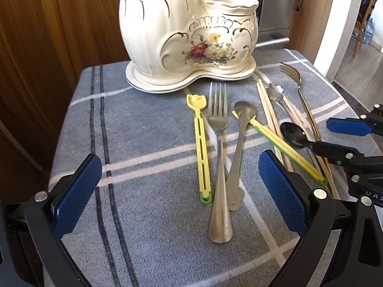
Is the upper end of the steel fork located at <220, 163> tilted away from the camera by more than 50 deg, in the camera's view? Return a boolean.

false

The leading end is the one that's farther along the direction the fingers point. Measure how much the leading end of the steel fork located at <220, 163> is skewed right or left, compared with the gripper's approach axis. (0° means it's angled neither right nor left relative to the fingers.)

6 deg right

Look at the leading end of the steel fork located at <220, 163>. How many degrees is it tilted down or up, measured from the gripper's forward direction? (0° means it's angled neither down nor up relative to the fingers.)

28 deg up

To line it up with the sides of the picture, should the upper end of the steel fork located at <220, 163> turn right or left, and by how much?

turn it 2 deg right

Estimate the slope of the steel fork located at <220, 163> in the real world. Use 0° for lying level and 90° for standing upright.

0 deg

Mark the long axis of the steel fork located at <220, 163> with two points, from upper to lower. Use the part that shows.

<215, 82> and <220, 242>

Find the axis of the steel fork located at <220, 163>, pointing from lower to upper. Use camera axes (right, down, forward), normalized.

[0.05, -0.82, 0.56]

